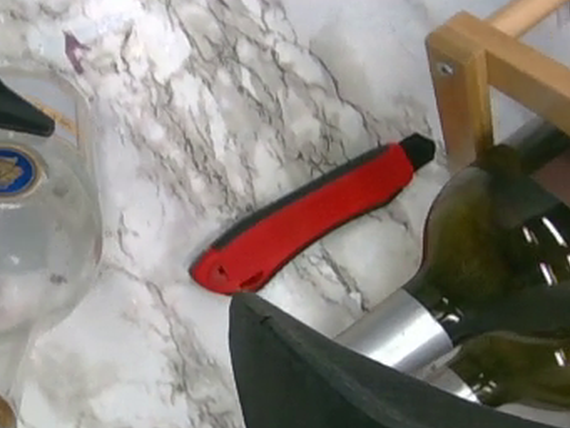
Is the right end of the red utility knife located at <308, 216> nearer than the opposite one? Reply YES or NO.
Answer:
NO
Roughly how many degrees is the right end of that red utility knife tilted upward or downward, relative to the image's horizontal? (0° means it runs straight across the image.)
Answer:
up by 32 degrees
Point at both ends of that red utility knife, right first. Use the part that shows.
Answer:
<431, 140> and <197, 285>
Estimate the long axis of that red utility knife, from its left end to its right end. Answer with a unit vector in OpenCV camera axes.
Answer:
[0.83, -0.53, 0.18]
